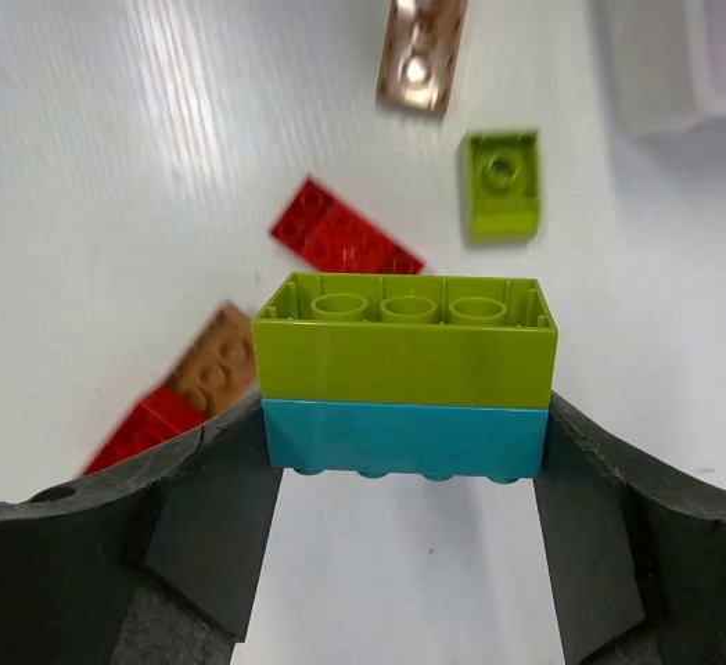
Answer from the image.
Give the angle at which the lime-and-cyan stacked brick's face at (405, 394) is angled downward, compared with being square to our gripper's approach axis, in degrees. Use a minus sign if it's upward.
-27
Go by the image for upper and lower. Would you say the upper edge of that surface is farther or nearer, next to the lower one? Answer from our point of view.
Nearer.
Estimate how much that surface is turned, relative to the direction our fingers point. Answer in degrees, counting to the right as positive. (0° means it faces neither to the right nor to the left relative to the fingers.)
-2
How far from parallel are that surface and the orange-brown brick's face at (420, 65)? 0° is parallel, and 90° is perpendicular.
12°.
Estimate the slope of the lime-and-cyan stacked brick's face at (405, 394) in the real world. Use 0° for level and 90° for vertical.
15°.
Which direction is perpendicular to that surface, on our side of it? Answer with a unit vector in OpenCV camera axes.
[-0.15, 0.40, -0.91]
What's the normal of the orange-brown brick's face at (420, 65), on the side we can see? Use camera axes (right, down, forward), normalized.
[-0.10, 0.21, -0.97]
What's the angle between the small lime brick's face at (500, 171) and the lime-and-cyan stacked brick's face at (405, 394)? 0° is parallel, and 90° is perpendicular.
13°.
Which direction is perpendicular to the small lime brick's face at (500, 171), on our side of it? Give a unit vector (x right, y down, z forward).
[-0.09, 0.20, -0.98]
